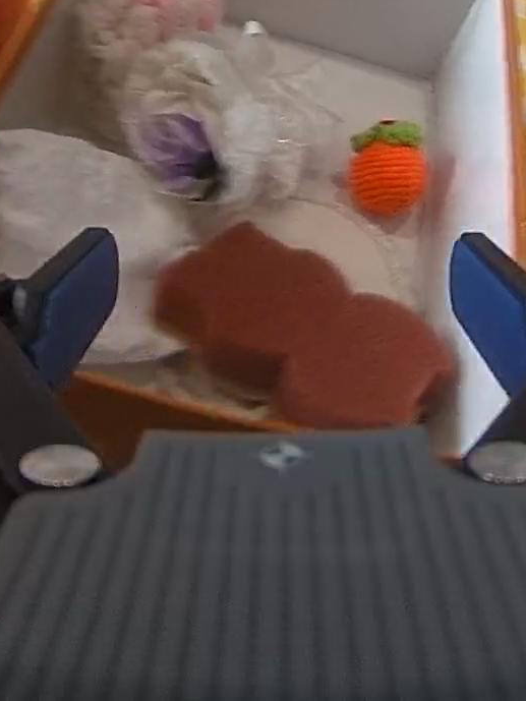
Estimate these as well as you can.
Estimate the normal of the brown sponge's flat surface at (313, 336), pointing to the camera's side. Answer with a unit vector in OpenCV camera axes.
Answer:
[0.18, -0.57, -0.80]
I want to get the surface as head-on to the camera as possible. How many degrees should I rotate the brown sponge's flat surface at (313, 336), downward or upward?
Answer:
Turn it downward by 37 degrees.
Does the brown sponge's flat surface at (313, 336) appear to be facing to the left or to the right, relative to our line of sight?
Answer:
To the right.
